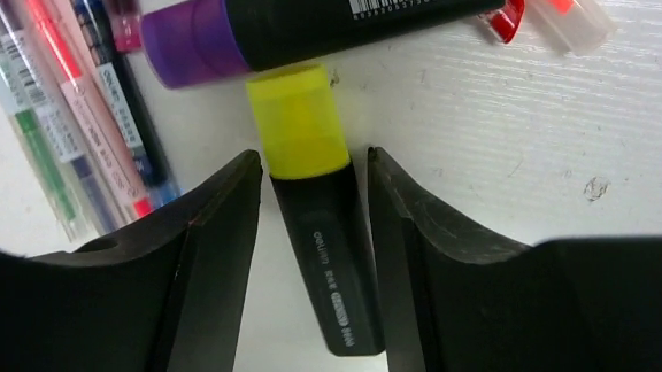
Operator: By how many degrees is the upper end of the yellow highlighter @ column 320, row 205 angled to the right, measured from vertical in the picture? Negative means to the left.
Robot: -14
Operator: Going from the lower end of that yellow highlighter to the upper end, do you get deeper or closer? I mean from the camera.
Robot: Closer
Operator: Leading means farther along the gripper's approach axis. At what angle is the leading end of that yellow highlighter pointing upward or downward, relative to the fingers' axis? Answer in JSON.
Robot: {"direction": "up", "degrees": 54}
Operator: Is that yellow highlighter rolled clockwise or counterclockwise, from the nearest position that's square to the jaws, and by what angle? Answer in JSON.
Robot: {"direction": "CCW", "degrees": 14}
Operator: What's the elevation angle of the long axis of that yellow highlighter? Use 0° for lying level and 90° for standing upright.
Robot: 1 degree
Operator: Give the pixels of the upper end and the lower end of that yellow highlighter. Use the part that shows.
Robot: column 287, row 69 and column 358, row 359
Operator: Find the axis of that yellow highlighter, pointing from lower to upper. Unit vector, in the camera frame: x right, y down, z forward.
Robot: (-0.21, -0.88, -0.42)
